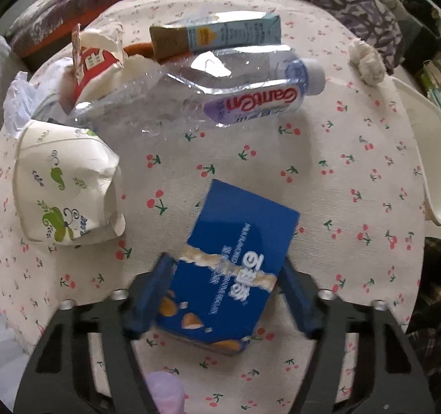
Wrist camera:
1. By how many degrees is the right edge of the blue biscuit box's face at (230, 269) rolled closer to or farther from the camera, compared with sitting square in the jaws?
1° farther
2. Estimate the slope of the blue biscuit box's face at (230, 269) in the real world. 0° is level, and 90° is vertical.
2°
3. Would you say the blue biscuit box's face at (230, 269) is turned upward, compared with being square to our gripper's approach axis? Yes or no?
yes
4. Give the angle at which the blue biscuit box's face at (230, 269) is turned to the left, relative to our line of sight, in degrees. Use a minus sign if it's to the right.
-3
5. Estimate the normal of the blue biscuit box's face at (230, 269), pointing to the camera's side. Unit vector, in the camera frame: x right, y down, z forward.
[0.01, -0.22, -0.98]
